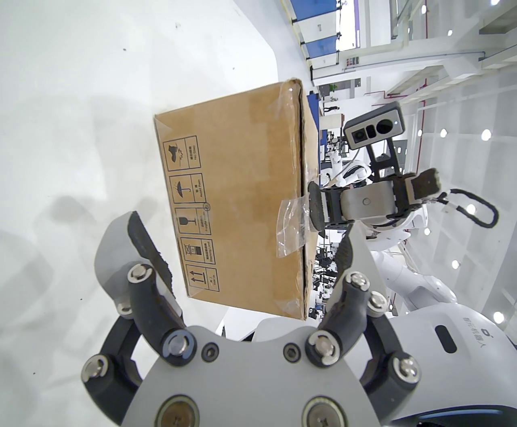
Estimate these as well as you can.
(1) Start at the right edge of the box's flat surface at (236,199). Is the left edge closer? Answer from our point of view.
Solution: no
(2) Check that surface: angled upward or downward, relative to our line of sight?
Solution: down
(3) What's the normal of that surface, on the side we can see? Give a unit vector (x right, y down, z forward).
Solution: (-0.32, 0.24, -0.92)
